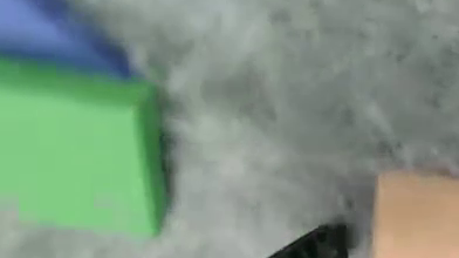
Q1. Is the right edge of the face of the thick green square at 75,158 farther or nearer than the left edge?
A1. Nearer.

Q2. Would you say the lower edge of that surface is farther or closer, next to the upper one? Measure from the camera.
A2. Farther.

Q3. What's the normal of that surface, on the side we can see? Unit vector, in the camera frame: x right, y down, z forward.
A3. [-0.27, 0.52, -0.81]

